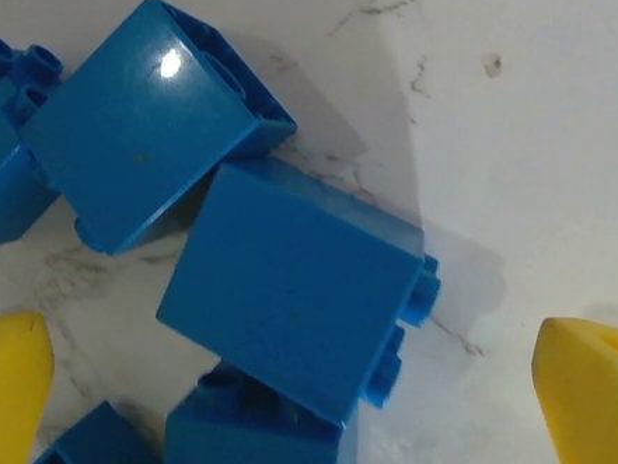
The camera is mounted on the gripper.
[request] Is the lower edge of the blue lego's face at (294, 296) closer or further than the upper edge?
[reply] further
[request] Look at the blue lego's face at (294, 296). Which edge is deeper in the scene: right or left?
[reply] left
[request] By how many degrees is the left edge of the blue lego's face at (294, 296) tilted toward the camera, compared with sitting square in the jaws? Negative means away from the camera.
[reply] -13
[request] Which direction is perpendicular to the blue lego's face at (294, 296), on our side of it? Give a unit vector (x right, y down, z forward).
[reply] [-0.21, 0.13, -0.97]
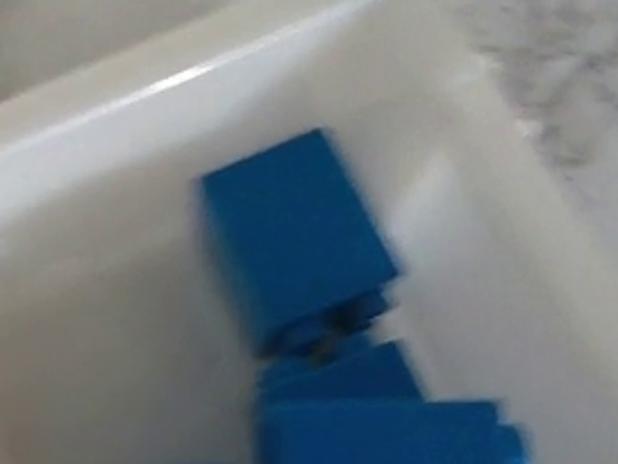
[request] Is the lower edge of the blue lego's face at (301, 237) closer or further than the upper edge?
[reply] closer
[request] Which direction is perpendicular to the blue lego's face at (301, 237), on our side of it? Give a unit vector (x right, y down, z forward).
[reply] [0.11, -0.31, -0.94]
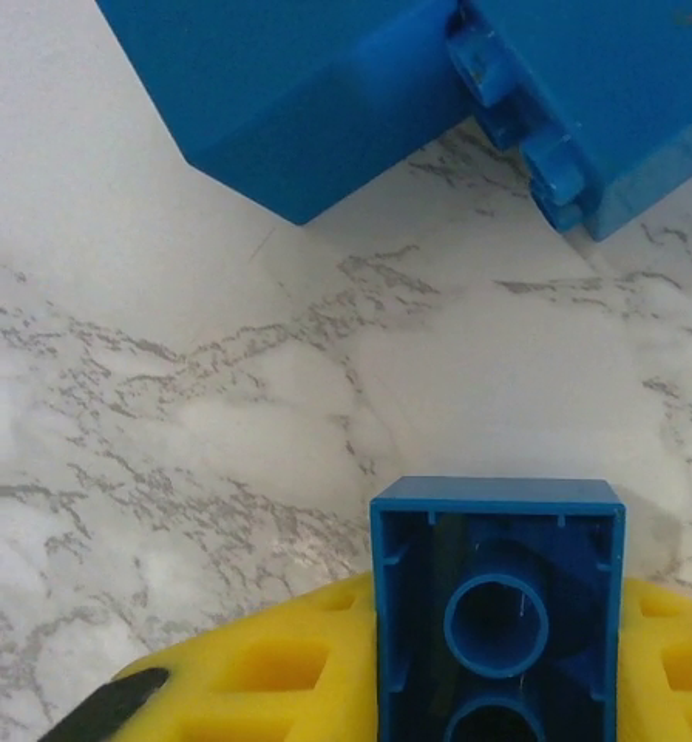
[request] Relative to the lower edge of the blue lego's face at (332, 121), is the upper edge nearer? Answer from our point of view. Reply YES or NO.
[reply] YES
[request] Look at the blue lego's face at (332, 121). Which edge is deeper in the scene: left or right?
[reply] right
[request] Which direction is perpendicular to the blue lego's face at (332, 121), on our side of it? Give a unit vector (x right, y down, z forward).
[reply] [0.46, 0.86, -0.20]
